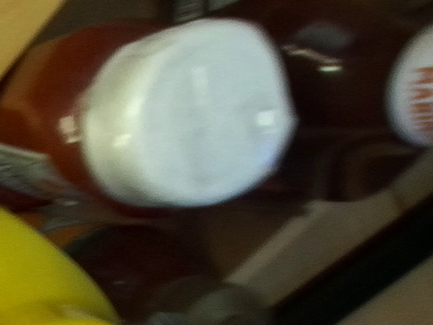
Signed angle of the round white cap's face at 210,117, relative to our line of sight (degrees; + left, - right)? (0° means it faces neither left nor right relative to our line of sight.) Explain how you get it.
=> Normal (right, down, forward): [0.54, -0.03, -0.84]
Result: -32
